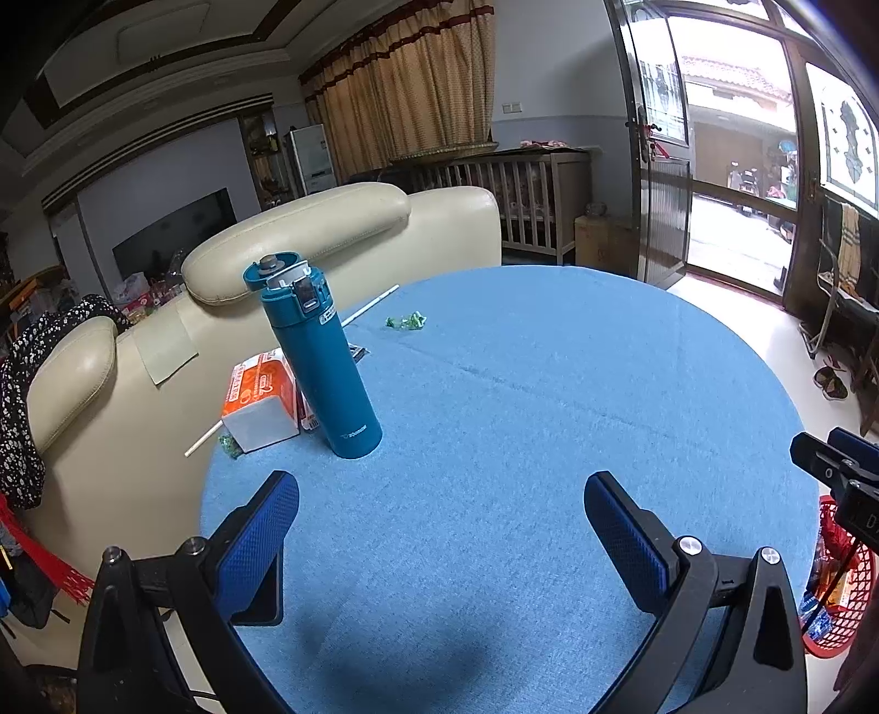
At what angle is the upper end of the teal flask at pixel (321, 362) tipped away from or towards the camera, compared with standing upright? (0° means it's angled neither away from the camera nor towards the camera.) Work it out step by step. Ends: upper (283, 266); lower (365, 455)
Axis, lower to upper (right, down, forward): (-0.15, -0.80, -0.58)
Up: (-0.15, -0.81, -0.56)
Result: Towards by 1 deg
